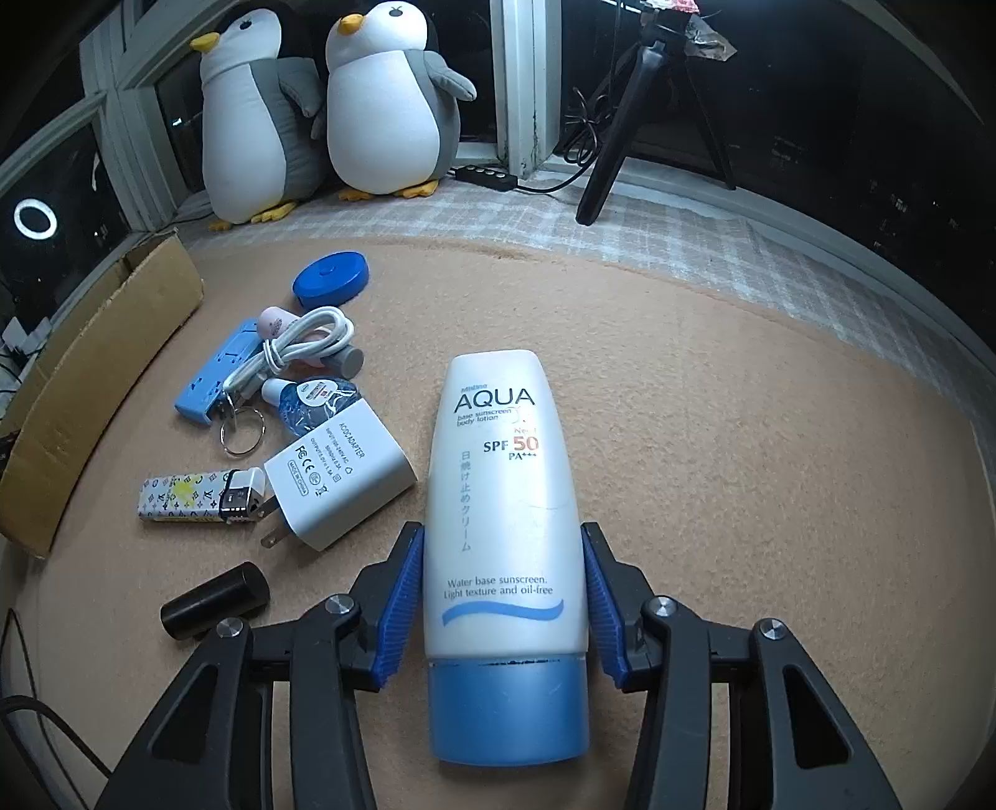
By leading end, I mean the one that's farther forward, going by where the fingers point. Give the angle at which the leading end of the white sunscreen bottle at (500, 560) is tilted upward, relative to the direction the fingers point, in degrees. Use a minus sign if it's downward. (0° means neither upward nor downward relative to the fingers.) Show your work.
Ends: upper (494, 350); lower (506, 766)
Axis, lower to upper (right, down, forward): [-0.02, -0.78, 0.62]
Fingers: [0.00, -0.18, 0.98]
Result: 41
